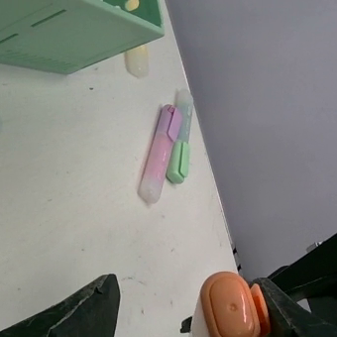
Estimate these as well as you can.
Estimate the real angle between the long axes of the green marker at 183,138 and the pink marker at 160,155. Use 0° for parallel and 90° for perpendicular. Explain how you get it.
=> Ends: upper 189,90; lower 177,184
Axis, lower to upper (right, down, forward): x=0.12, y=-0.81, z=0.58
Other ends: upper 175,106; lower 146,202
Other axis, lower to upper: x=0.23, y=-0.77, z=0.59
Result: 7°
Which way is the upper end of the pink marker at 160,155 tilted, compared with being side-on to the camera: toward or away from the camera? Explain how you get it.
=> Ends: upper 175,106; lower 146,202
Axis, lower to upper (right, down, forward): x=0.23, y=-0.77, z=0.59
Result: away
